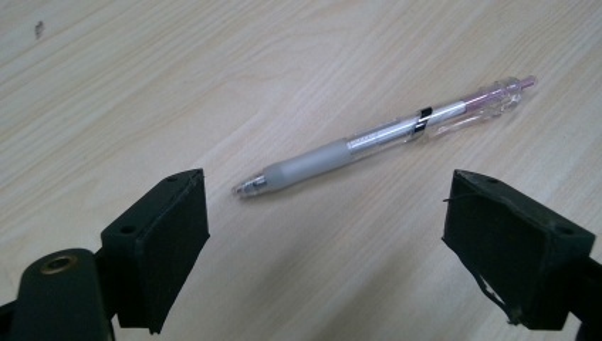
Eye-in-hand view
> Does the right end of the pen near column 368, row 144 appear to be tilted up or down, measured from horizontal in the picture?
up
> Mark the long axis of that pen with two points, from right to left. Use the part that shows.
column 538, row 86 and column 231, row 190
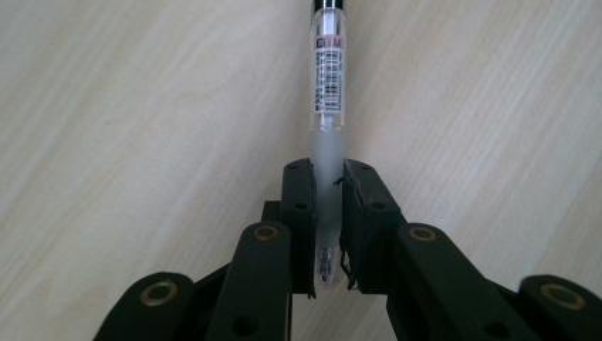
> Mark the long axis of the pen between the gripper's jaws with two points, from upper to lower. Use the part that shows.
column 328, row 0 and column 329, row 286
